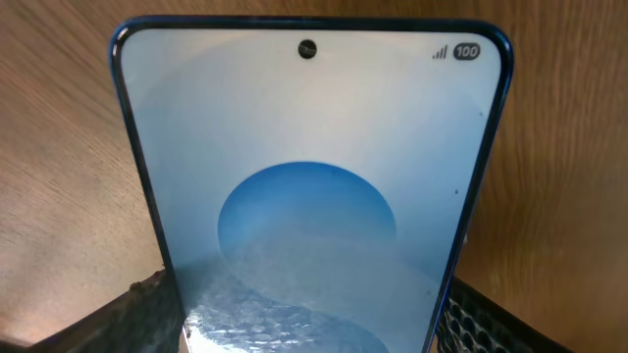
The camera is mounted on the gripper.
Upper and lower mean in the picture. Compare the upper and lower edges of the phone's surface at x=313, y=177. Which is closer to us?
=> upper
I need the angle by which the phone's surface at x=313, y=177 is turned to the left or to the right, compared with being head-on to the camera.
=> left by 2°
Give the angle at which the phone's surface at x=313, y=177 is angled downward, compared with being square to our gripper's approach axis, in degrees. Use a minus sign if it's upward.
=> 1
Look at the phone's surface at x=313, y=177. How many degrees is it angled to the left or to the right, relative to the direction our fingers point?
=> left by 1°
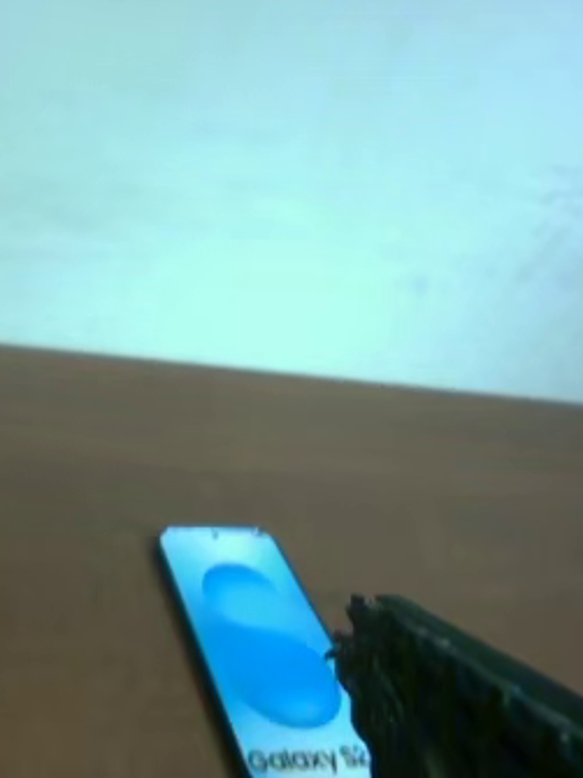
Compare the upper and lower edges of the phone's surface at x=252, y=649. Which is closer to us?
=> lower
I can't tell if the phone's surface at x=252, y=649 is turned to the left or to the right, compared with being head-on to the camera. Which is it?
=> right
